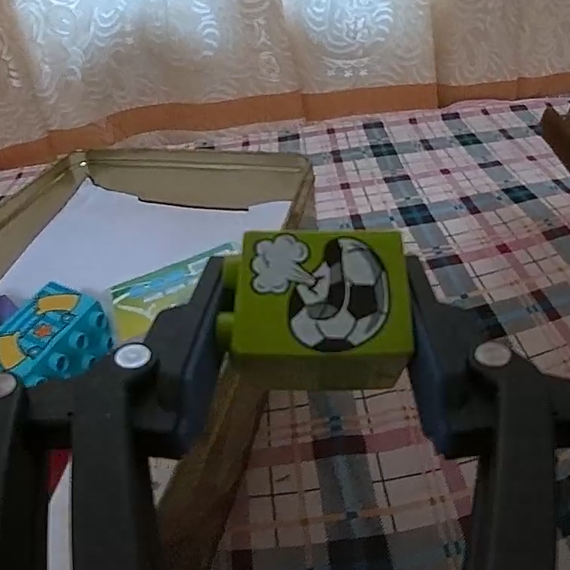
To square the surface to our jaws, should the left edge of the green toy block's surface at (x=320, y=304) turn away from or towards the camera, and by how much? Turn it towards the camera by 1 deg.
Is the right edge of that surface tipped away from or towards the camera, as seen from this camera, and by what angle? 0 deg.
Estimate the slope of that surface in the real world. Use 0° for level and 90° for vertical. 22 deg.
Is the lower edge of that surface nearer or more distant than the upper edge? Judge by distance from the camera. Nearer.
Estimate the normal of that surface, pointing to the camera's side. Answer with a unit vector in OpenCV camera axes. (-0.06, -0.45, -0.89)
